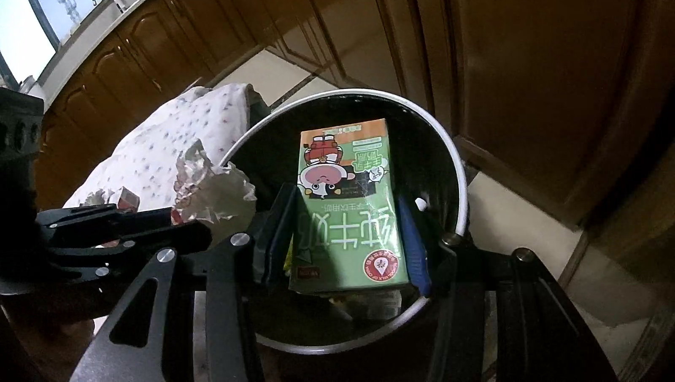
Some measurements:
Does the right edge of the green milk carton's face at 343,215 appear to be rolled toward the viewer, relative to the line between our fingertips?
Yep

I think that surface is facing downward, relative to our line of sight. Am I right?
Nope

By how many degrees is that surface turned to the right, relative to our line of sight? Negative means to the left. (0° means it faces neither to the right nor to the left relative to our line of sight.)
-11

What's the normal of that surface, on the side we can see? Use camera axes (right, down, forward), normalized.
(-0.19, -0.43, -0.88)

